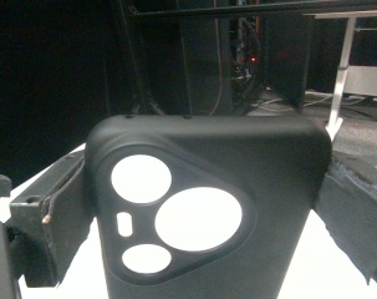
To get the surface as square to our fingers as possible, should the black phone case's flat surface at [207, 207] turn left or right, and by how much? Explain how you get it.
Normal (right, down, forward): x=0.11, y=0.36, z=-0.93
Fingers: x=-0.04, y=-0.31, z=0.95
Result: Turn it 4° left.

